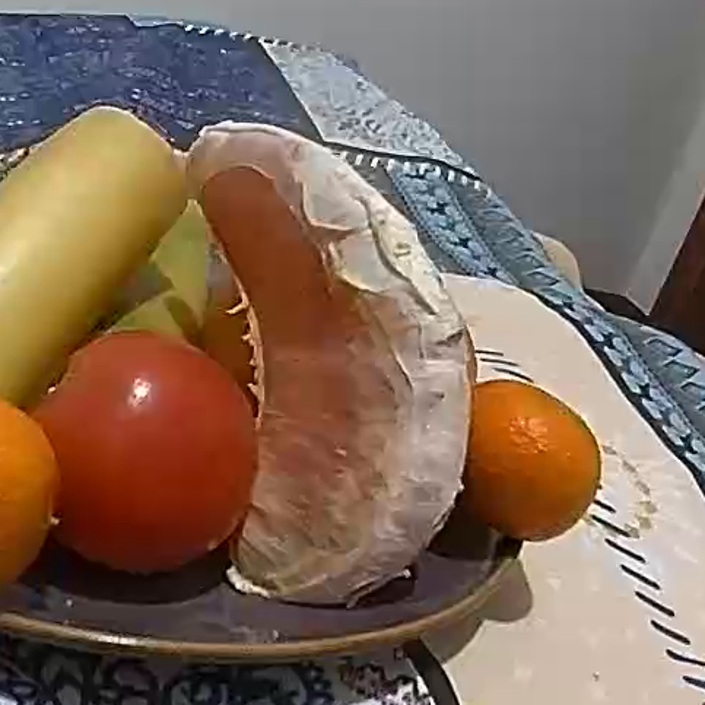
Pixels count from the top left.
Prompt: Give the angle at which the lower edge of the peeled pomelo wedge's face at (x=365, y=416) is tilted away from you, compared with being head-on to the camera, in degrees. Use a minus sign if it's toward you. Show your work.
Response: Normal (right, down, forward): (-0.42, -0.14, -0.90)
Result: -5

